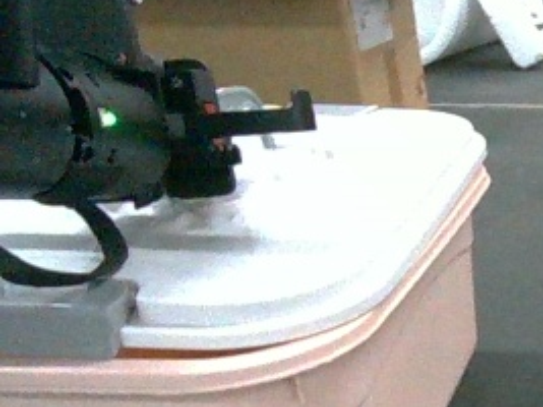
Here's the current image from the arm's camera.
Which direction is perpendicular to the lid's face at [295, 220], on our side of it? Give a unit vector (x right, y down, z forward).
x=-0.16, y=-0.95, z=-0.28

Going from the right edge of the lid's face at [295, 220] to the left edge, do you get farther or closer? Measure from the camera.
farther

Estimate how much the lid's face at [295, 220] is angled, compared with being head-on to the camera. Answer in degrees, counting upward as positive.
72

